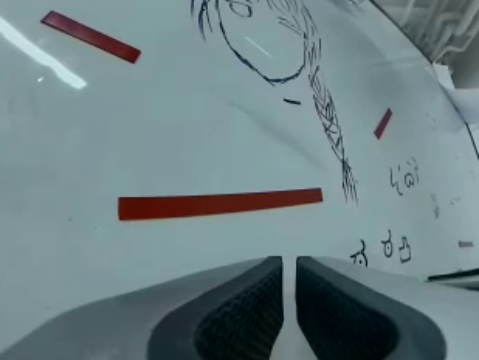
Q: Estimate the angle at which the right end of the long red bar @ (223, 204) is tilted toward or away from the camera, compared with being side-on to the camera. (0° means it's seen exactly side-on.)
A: 29 degrees away
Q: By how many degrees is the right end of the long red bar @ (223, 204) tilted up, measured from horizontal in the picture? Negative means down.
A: 4
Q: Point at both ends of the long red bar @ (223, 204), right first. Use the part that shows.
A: (322, 194) and (118, 209)
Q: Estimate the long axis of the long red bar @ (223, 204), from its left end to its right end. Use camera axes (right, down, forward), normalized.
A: (0.88, -0.02, 0.47)
